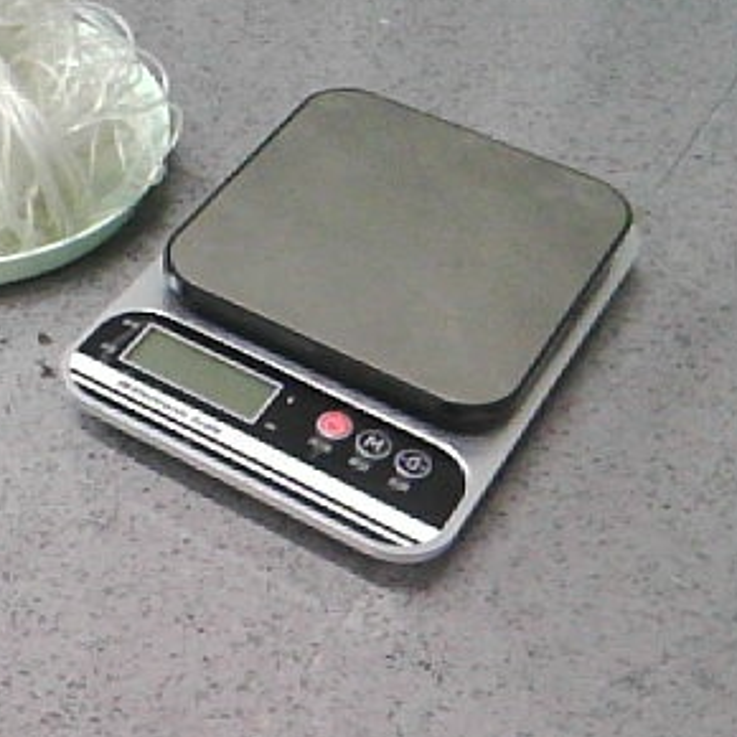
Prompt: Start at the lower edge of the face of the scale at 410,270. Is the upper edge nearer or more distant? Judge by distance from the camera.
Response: more distant

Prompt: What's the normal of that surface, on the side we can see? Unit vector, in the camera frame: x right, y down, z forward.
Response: (0.18, -0.70, -0.69)

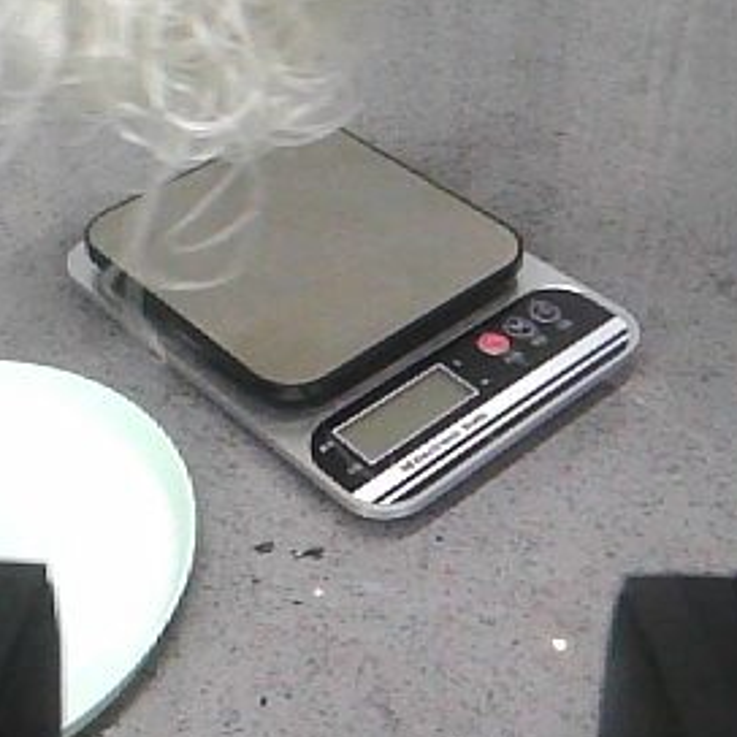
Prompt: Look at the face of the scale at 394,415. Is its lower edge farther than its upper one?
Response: no

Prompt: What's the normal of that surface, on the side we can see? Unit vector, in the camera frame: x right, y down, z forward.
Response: (0.09, -0.68, -0.73)

